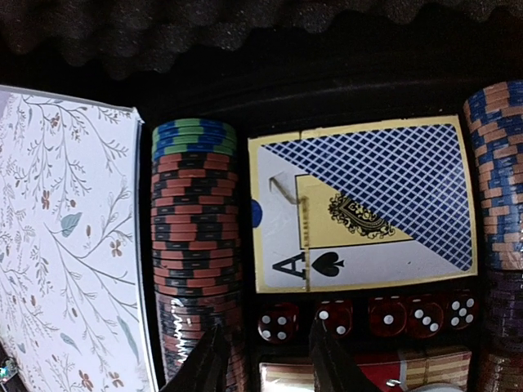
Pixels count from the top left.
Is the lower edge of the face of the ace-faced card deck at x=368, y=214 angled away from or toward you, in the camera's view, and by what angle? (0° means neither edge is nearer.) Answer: Toward by 2°
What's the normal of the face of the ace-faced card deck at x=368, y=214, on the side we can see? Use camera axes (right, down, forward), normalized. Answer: (-0.30, -0.11, -0.95)
